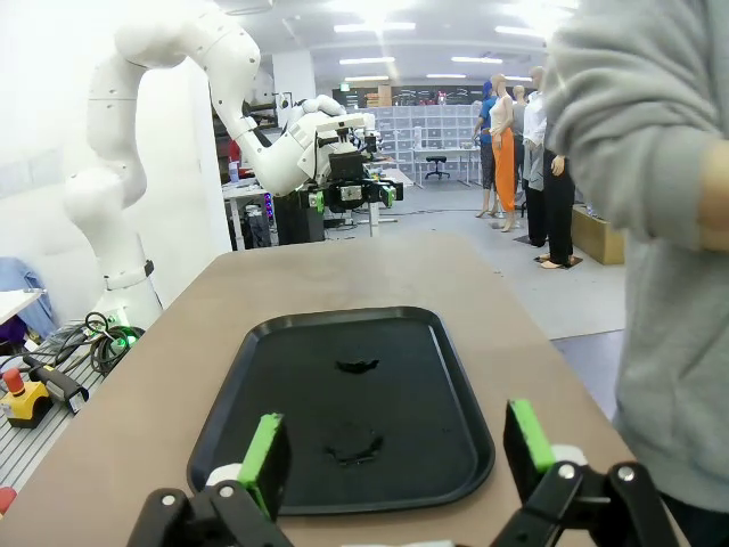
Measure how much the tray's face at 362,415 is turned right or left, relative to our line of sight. left by 7 degrees
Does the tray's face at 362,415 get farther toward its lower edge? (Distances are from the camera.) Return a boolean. false
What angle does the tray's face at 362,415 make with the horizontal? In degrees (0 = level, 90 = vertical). 1 degree
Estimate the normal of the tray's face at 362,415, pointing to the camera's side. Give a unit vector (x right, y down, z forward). [-0.08, -0.93, -0.35]
